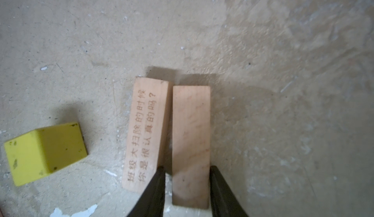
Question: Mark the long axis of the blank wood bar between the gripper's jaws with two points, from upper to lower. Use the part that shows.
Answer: (189, 85) and (191, 209)

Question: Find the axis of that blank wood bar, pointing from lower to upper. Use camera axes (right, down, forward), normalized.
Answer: [-0.02, -1.00, -0.08]

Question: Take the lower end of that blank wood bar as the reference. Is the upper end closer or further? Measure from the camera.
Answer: Closer.

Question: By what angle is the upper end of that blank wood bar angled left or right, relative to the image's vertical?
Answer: 1° left.

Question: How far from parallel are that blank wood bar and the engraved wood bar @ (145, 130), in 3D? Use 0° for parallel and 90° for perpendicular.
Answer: 12°.

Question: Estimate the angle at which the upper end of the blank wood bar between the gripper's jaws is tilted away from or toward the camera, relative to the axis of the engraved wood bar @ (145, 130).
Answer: 1° away.

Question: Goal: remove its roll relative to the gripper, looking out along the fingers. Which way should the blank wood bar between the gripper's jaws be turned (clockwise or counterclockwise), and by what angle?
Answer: Turn it 1° clockwise.

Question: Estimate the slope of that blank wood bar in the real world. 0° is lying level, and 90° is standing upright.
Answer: 0°.

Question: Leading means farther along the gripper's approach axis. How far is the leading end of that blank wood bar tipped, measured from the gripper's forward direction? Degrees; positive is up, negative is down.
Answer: 64

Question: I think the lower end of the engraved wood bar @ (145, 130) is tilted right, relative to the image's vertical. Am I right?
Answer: No.

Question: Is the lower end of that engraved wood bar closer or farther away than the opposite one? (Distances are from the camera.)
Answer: Farther away.

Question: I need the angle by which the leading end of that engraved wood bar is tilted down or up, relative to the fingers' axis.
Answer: 66° up.

